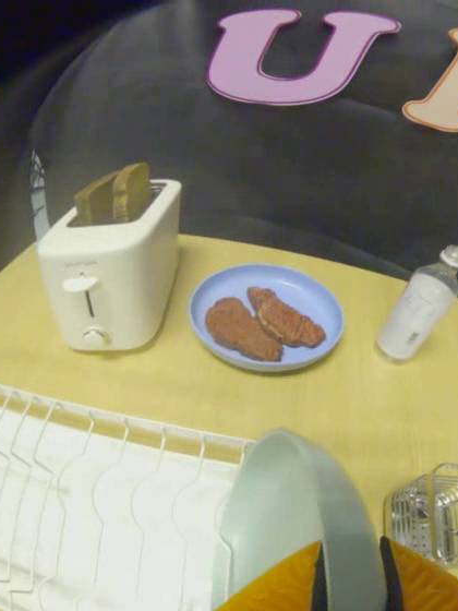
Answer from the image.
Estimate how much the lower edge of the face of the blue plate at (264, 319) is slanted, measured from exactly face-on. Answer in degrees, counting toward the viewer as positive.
49
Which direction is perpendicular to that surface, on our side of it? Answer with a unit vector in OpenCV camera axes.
x=0.04, y=-0.78, z=-0.63
